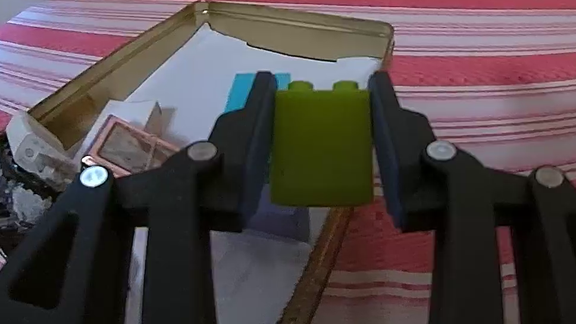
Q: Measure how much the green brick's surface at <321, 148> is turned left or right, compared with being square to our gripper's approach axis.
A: 5° left
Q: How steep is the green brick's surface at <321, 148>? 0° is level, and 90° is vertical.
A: 42°
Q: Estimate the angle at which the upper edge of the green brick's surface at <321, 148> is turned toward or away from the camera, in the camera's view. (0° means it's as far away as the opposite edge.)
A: 3° away
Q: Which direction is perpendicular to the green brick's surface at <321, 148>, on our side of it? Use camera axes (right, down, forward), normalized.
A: [-0.14, -0.02, -0.99]
